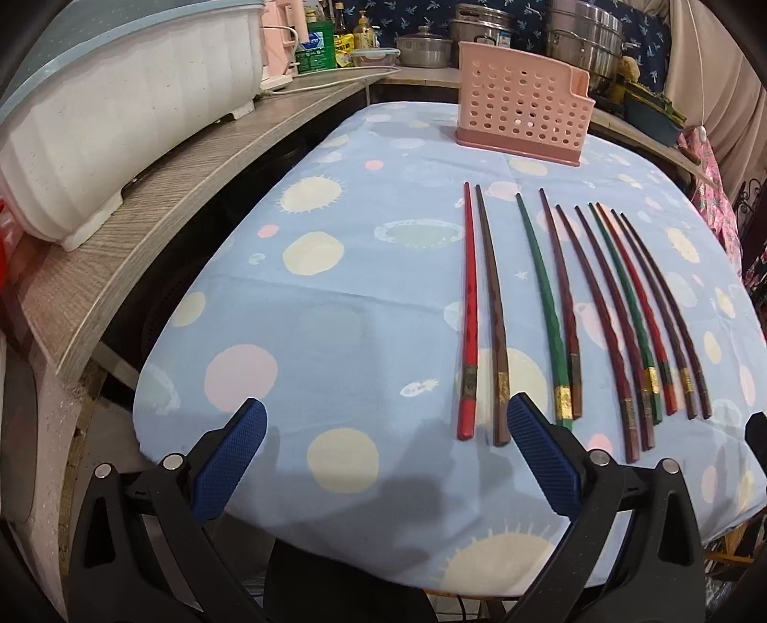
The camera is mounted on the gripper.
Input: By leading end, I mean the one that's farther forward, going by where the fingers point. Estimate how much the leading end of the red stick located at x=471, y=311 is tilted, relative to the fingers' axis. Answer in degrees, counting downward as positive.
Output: -39
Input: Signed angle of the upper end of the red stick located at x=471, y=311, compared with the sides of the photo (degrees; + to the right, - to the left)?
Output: 0
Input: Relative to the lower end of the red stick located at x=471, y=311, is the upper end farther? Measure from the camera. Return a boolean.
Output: true
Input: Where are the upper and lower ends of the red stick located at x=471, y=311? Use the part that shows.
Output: x=466, y=182 and x=465, y=440
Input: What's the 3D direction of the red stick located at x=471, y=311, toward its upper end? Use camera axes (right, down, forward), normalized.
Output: [0.18, -0.80, 0.58]
